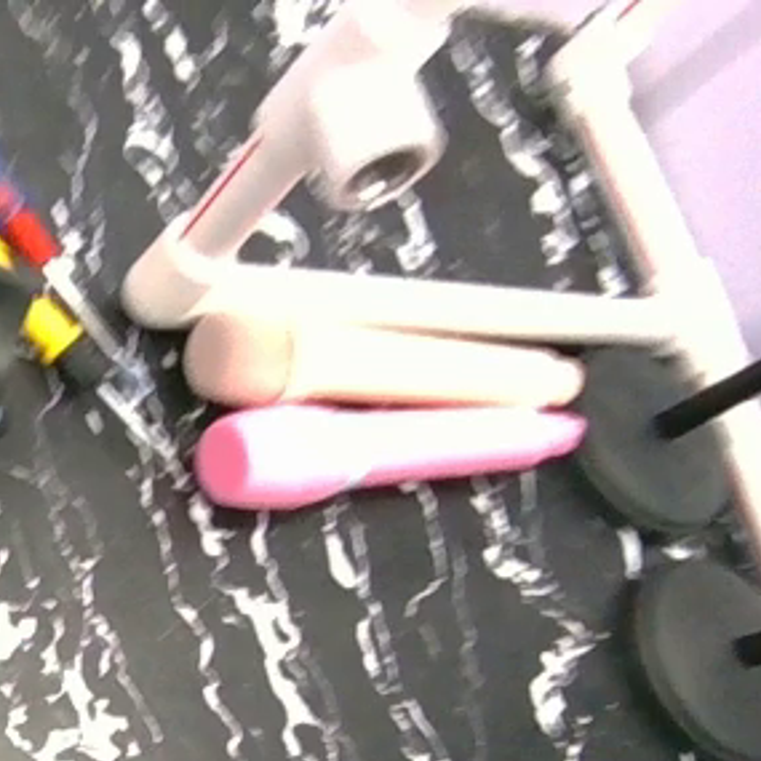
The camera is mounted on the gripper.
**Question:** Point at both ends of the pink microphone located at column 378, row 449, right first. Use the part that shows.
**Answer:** column 583, row 435 and column 195, row 462

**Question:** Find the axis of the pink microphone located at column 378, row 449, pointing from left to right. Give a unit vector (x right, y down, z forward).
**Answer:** [0.63, 0.01, 0.78]

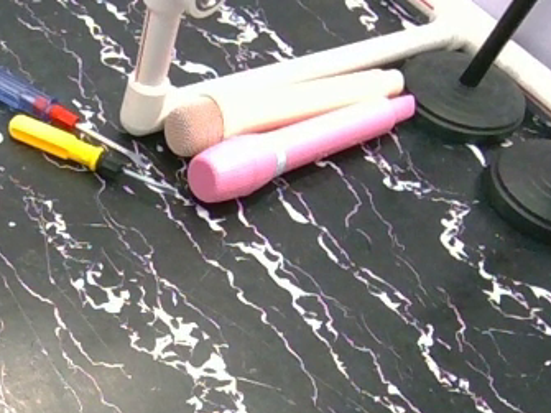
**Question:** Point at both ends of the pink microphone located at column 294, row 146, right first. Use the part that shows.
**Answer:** column 414, row 101 and column 189, row 186

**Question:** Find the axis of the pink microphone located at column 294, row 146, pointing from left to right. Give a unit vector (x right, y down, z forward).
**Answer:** [0.65, -0.26, 0.72]

